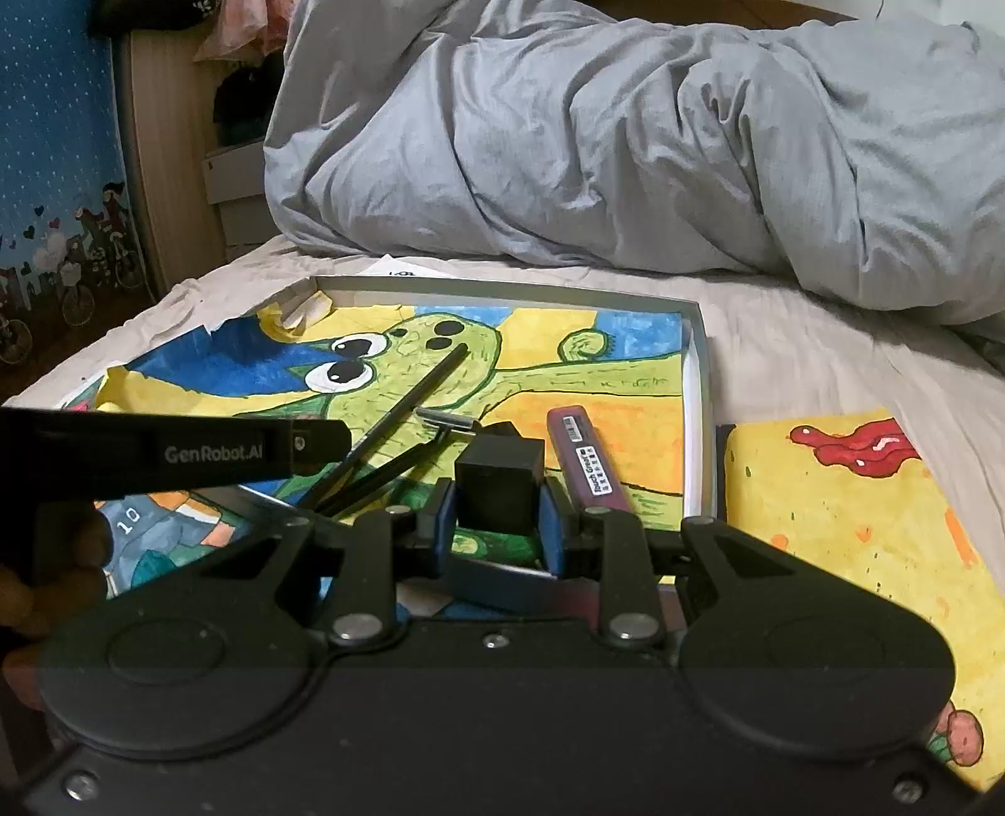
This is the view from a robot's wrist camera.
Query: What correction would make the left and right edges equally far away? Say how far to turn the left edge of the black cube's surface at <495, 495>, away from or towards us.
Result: turn it towards us by 13 degrees
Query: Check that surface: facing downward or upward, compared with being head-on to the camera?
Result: downward
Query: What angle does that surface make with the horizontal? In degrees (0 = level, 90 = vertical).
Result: 68 degrees
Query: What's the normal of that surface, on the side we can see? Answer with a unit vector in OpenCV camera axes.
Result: (-0.19, 0.23, -0.95)
